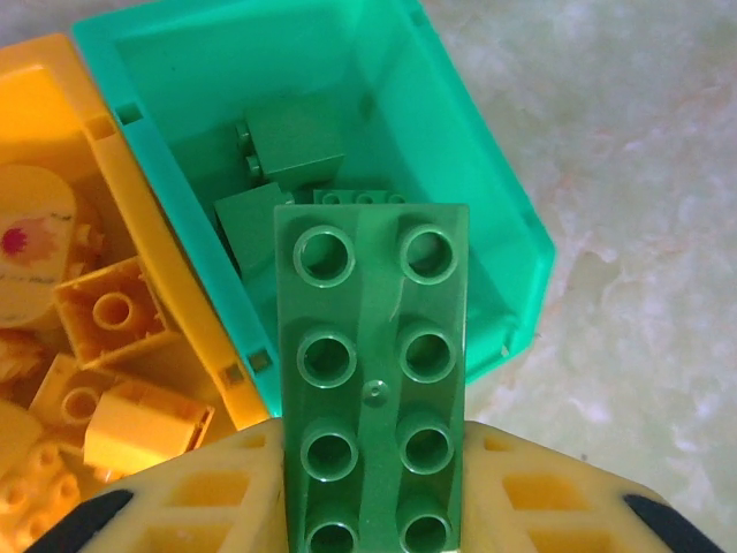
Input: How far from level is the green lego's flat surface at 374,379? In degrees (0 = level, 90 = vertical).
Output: 16°
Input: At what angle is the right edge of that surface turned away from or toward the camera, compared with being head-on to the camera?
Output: 5° away
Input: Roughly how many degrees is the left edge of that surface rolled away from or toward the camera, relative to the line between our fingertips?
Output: 5° toward
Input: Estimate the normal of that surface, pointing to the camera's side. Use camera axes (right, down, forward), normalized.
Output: (0.07, 0.07, -1.00)
